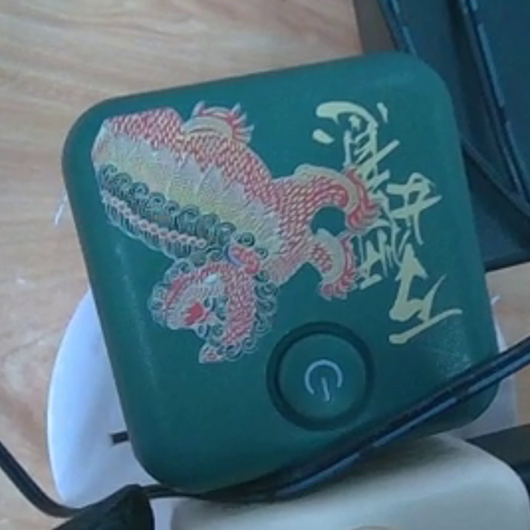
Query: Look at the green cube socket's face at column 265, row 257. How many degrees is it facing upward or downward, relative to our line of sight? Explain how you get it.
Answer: Normal (right, down, forward): (0.08, -0.05, -1.00)
Result: Up by 3°
